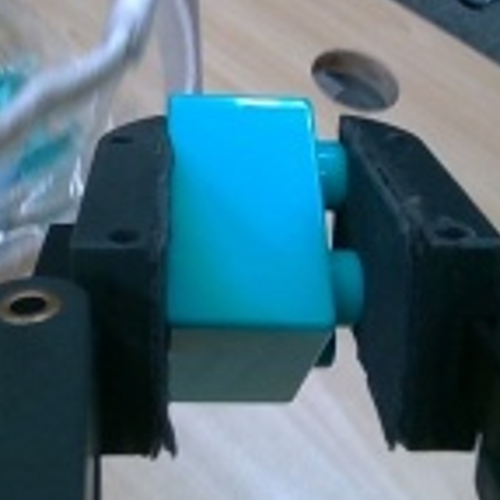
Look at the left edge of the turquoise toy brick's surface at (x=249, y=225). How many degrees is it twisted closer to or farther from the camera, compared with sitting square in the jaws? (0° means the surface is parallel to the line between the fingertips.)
Closer to the camera by 2 degrees.
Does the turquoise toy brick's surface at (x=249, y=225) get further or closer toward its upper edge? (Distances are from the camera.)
Further.
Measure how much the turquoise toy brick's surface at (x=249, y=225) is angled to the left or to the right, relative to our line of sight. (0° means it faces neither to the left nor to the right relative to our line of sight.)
To the right by 7 degrees.
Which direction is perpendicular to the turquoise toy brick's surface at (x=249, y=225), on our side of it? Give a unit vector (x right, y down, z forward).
(0.11, -0.49, -0.86)
